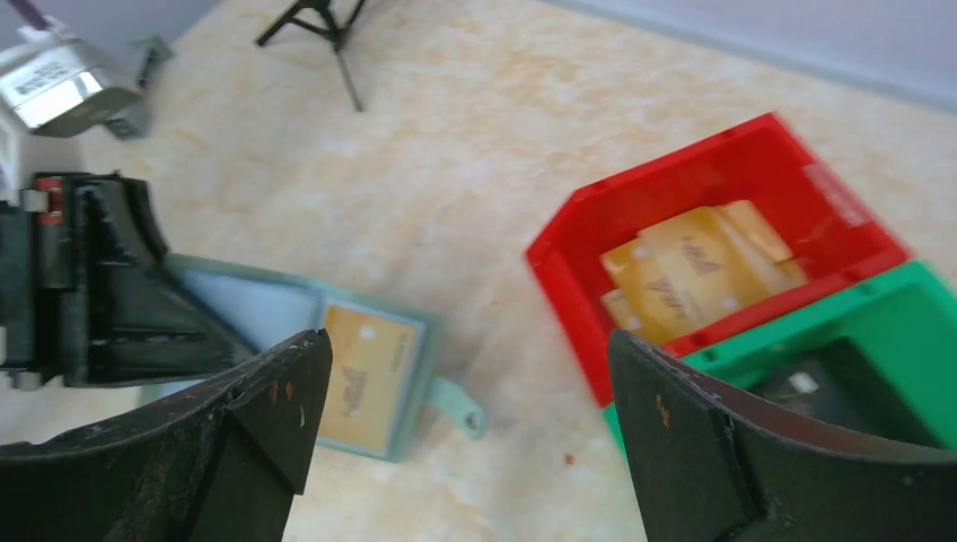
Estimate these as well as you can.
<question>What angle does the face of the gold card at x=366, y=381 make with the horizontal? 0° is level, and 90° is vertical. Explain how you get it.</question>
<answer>Normal (right, down, forward): [0.03, 0.16, -0.99]
Up: [-0.16, -0.45, -0.88]
Result: 38 degrees</answer>
